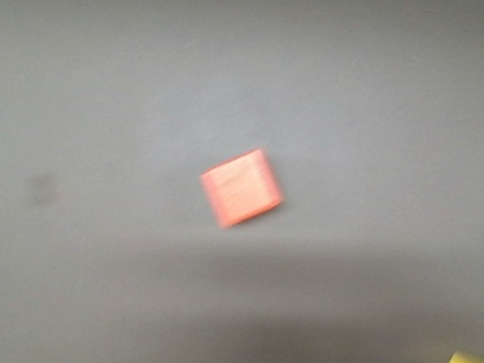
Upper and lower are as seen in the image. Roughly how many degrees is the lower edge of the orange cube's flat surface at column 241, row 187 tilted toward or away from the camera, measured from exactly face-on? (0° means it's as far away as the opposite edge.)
0°.
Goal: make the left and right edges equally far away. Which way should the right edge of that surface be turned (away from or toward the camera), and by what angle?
Turn it away from the camera by 2°.
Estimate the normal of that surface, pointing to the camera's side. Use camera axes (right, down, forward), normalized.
(-0.04, -0.02, -1.00)
